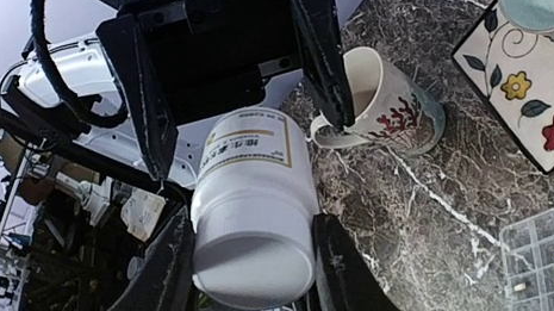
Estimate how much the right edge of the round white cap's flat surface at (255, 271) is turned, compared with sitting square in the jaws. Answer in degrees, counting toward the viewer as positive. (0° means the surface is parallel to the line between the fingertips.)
1
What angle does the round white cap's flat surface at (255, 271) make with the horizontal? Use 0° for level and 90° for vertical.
73 degrees
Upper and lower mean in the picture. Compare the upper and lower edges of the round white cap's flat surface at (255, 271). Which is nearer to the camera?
upper
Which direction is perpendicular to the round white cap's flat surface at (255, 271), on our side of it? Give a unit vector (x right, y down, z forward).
x=0.03, y=0.52, z=-0.85
